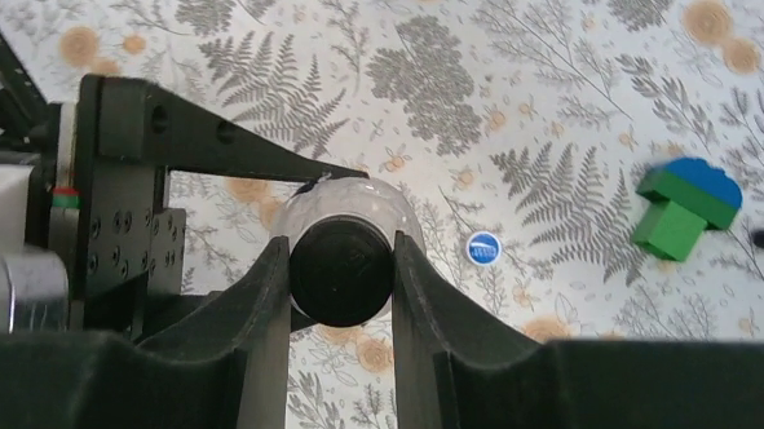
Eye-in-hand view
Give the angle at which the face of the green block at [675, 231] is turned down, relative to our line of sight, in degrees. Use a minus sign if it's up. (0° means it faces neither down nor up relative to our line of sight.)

-2

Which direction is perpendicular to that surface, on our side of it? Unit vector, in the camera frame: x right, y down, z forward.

[-0.03, -0.06, -1.00]

